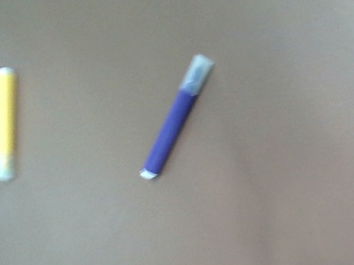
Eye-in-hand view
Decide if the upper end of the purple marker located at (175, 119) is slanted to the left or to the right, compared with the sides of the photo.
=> Right.
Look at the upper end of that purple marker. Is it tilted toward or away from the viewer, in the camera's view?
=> Toward.
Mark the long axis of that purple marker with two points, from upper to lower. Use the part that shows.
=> (205, 56) and (147, 179)
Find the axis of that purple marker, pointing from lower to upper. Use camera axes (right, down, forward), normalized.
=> (0.44, -0.88, -0.20)
